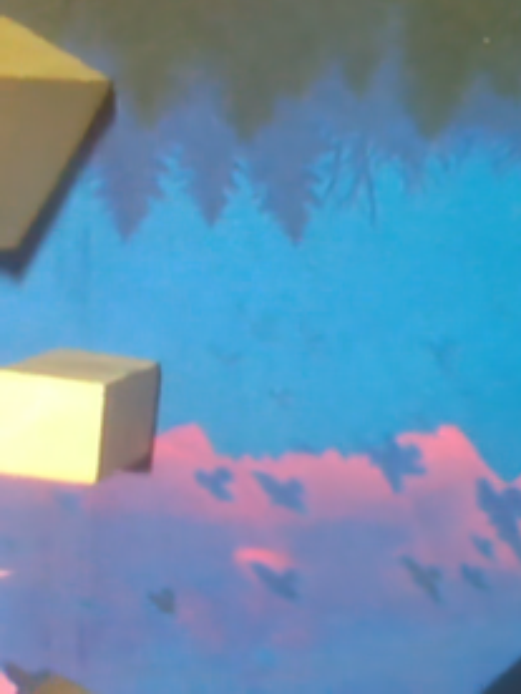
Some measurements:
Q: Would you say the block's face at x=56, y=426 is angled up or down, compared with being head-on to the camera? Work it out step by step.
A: Normal (right, down, forward): x=-0.34, y=0.14, z=-0.93
Result: down
